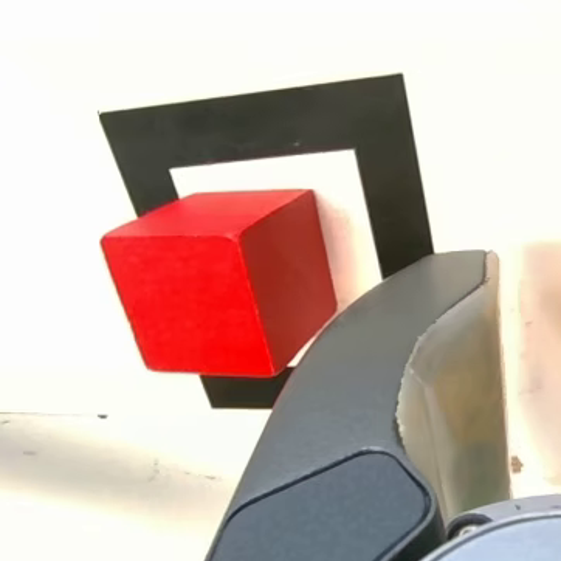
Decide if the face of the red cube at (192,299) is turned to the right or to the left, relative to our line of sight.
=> To the left
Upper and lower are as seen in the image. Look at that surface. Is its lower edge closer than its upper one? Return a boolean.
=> False
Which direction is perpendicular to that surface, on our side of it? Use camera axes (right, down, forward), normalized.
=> (-0.46, 0.38, -0.80)
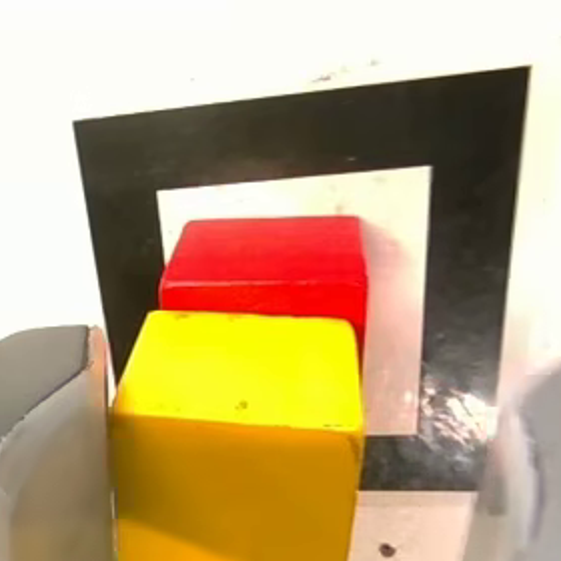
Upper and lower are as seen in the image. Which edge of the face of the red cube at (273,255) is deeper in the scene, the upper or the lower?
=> The upper edge
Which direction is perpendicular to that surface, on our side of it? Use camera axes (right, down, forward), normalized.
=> (-0.01, -0.93, -0.38)
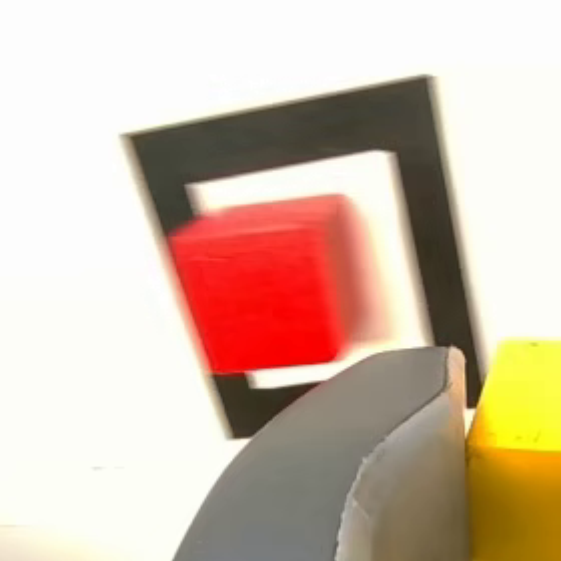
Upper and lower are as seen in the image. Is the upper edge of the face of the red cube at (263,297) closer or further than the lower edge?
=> Closer
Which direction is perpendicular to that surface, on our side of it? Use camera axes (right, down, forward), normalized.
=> (-0.27, 0.28, -0.92)
